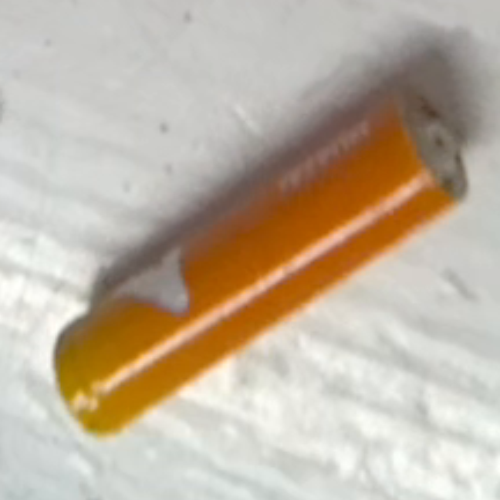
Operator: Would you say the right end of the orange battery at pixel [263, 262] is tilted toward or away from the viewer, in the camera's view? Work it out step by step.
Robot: Ends: right [450, 132]; left [65, 399]
Axis, left to right (right, down, forward): x=0.76, y=-0.46, z=-0.45
Result: toward the viewer
